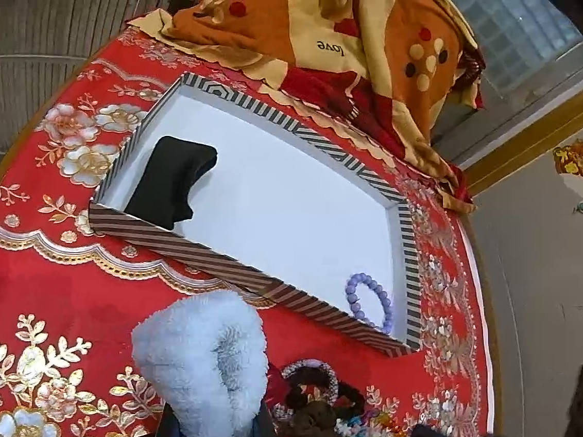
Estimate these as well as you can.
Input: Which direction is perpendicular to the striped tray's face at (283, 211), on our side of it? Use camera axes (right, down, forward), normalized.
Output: x=0.54, y=-0.52, z=-0.66
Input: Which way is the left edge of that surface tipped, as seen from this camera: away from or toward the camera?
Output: Toward.
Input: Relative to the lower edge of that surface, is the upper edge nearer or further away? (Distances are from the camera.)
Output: Further away.
